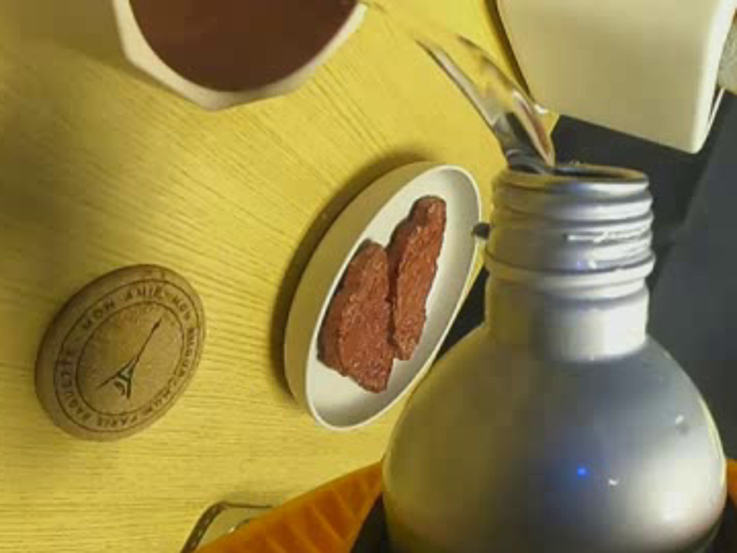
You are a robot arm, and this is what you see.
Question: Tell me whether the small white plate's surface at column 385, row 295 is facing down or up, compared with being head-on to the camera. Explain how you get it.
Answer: Normal (right, down, forward): (0.83, 0.28, -0.48)
Result: Down

